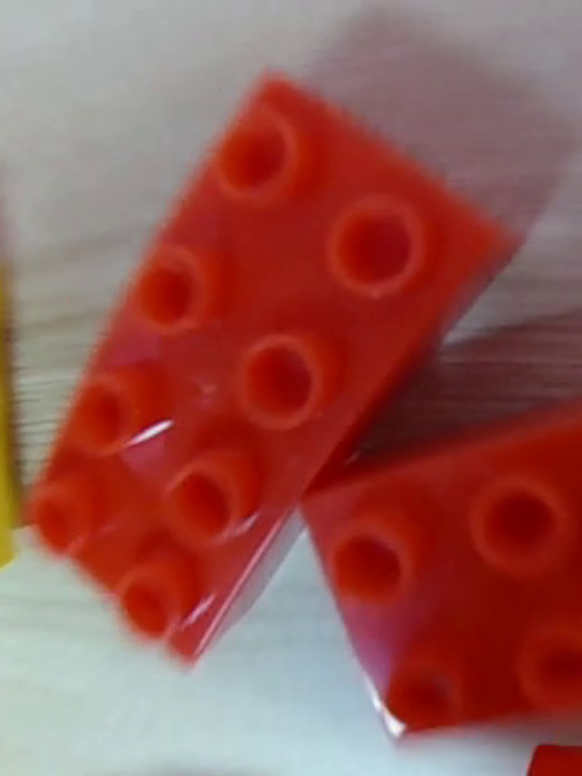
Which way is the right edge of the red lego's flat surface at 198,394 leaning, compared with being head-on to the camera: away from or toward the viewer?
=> Toward.
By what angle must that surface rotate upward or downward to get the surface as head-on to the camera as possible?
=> Turn it up by 9°.
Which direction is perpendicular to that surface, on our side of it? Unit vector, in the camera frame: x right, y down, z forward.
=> (-0.39, 0.13, -0.91)
